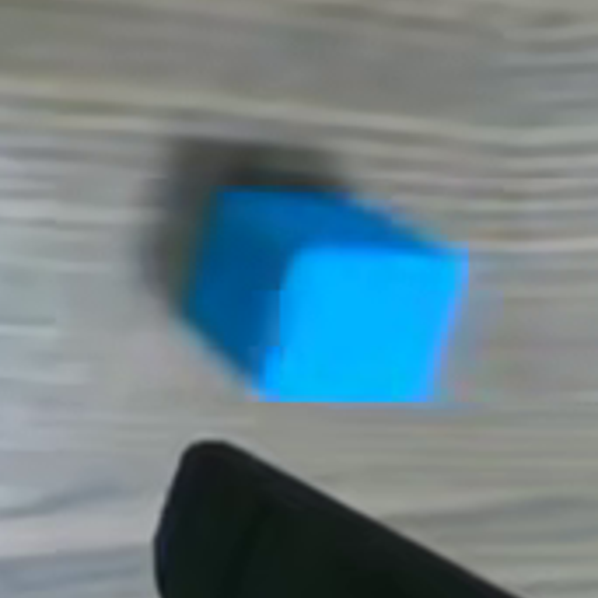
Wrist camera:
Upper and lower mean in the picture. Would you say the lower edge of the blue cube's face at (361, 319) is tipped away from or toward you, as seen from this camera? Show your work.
Normal (right, down, forward): [0.47, 0.40, -0.79]
Result: Away from me.
